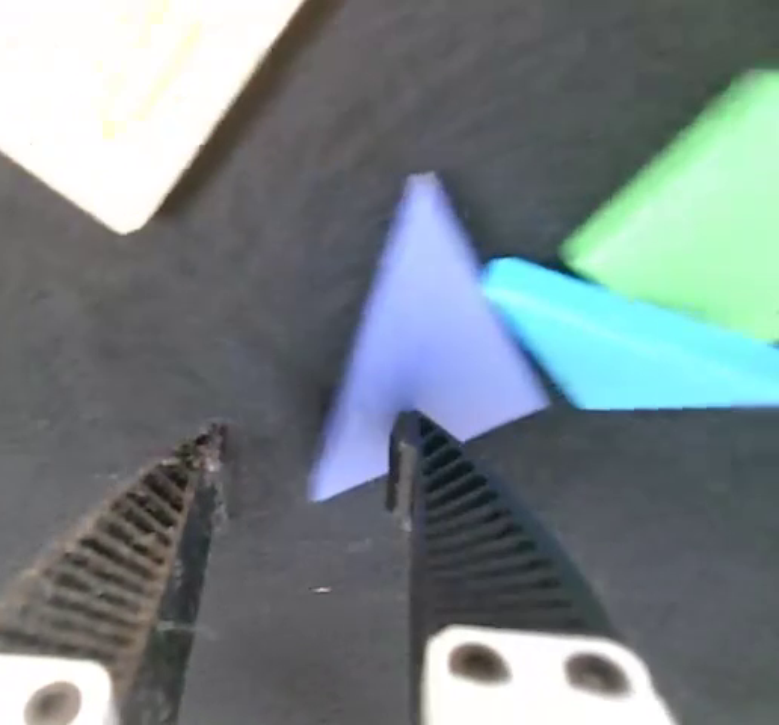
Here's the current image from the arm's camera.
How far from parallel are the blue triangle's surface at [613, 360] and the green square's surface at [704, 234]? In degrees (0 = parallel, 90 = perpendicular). 24°
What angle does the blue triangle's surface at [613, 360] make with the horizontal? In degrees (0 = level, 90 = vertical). 26°
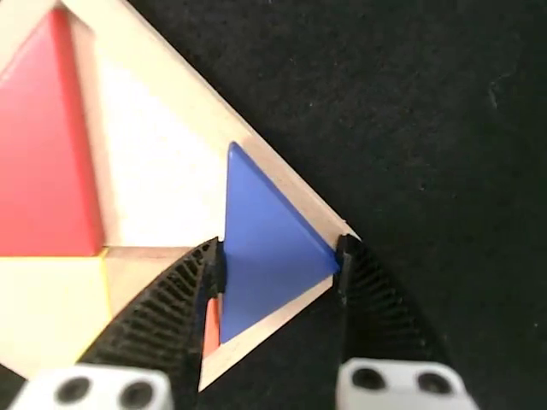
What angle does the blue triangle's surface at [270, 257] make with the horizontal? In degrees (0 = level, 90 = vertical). 5°
